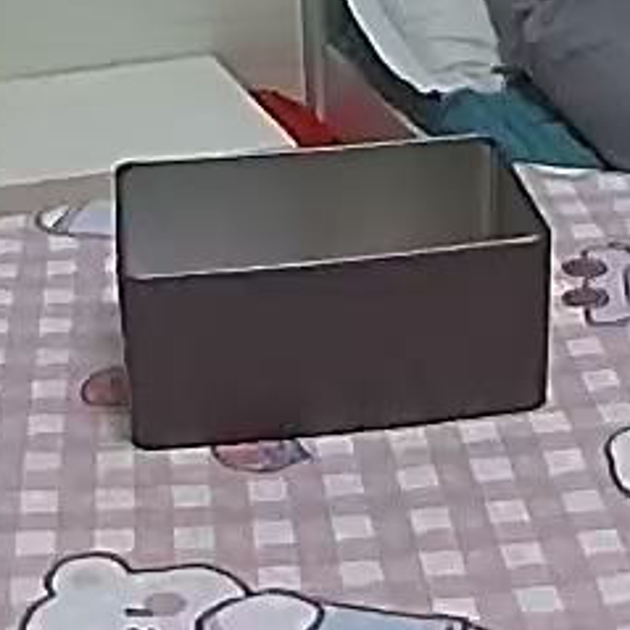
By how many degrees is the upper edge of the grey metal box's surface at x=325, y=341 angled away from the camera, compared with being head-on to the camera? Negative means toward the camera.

-30

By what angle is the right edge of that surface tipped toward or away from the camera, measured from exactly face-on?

9° away from the camera

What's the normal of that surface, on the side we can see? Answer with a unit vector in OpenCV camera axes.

x=0.13, y=0.48, z=-0.87

